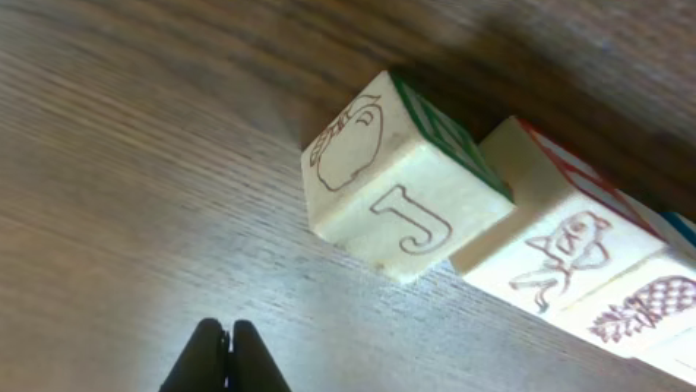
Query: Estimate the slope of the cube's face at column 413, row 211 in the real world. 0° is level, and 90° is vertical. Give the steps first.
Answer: Normal (right, down, forward): [0.16, 0.60, -0.78]
Up: [0.15, 0.64, -0.75]
Result: 3 deg.
